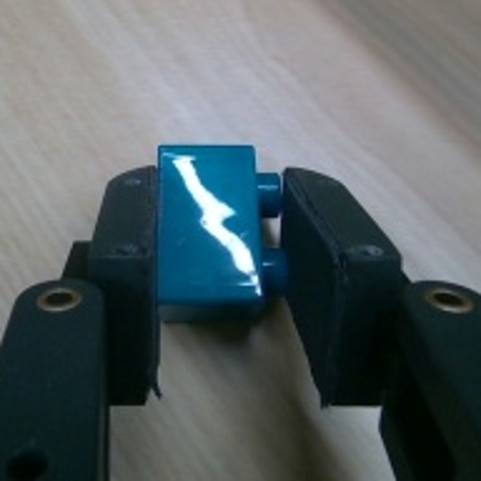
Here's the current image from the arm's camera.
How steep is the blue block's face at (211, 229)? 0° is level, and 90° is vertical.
5°
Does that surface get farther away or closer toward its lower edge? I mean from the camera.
closer
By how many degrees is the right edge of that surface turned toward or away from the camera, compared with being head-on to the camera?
away by 3°
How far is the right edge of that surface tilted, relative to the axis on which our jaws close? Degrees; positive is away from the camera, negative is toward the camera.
-1
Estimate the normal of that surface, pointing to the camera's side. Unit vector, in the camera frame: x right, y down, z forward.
(0.10, -0.37, -0.92)
